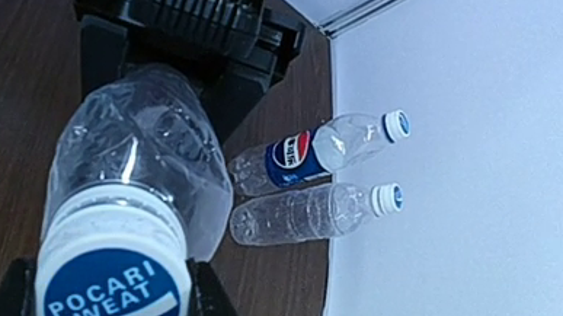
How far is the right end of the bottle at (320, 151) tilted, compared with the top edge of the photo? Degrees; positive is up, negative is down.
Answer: 19
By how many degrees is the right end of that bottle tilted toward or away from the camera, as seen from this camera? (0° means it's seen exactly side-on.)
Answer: 26 degrees toward
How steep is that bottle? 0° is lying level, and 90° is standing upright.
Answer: 85 degrees
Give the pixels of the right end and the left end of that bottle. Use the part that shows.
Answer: (408, 119) and (232, 179)
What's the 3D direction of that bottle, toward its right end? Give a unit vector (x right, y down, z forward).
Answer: (0.83, -0.26, -0.49)
